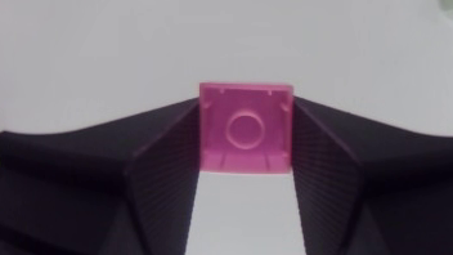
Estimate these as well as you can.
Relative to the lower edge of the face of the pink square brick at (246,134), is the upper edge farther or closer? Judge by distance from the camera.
Closer
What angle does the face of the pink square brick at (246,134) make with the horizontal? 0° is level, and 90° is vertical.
6 deg
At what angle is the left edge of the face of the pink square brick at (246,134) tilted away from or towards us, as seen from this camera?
4 deg away
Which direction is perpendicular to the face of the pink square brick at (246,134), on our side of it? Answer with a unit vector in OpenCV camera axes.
[-0.14, 0.24, -0.96]
